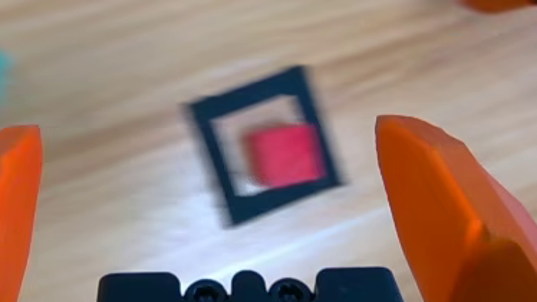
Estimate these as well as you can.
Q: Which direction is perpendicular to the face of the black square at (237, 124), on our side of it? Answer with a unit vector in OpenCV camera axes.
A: (0.24, 0.03, -0.97)
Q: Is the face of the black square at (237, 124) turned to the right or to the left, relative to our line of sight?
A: Right.
